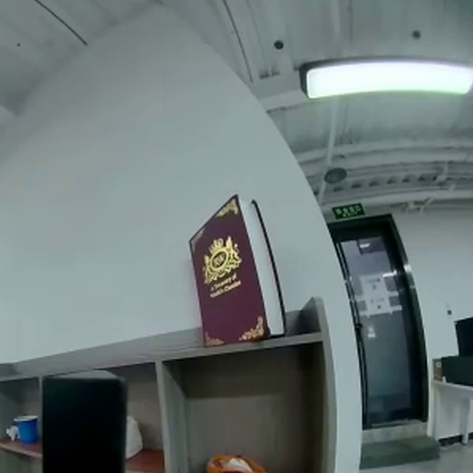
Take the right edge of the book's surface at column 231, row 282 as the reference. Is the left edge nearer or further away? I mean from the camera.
further away
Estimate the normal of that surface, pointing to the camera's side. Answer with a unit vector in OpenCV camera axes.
x=-0.75, y=-0.15, z=-0.65
